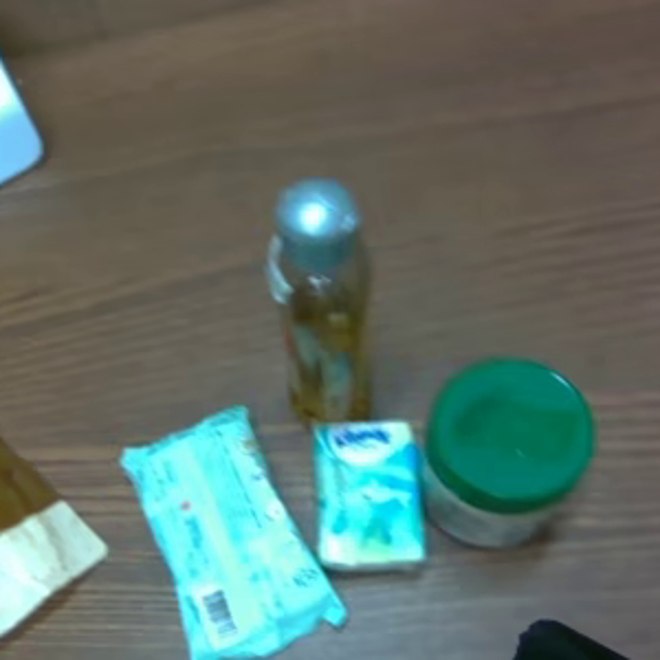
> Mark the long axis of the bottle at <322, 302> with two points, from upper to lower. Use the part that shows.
<312, 180> and <331, 421>
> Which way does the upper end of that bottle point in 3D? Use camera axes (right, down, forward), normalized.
[-0.05, -0.65, -0.76]
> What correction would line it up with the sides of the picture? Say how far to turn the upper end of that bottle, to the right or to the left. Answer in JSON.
{"turn": "right", "degrees": 4}
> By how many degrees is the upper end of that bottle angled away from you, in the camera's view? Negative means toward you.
-49
